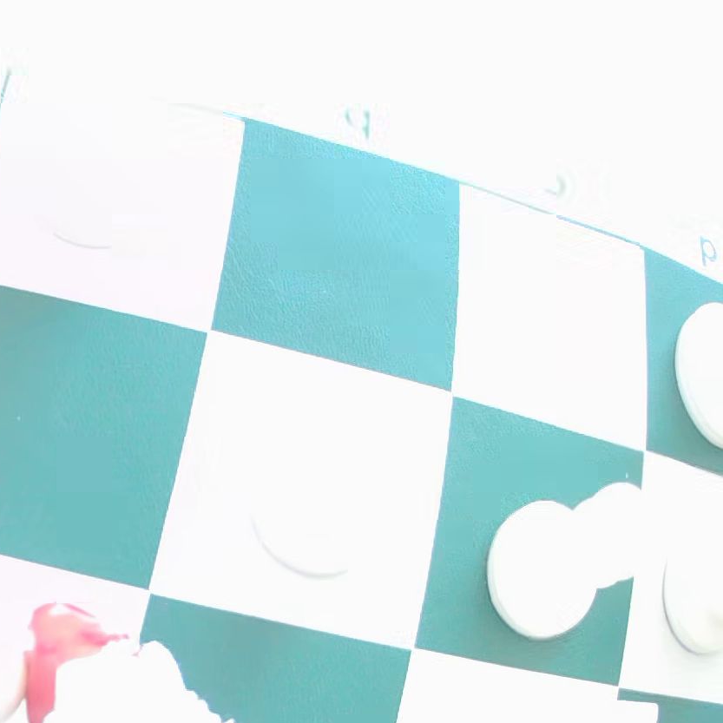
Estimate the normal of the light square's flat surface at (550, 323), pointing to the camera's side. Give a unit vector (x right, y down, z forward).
[0.26, -0.38, -0.89]
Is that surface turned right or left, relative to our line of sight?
right
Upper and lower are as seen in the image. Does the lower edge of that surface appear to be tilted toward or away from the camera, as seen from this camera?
toward the camera
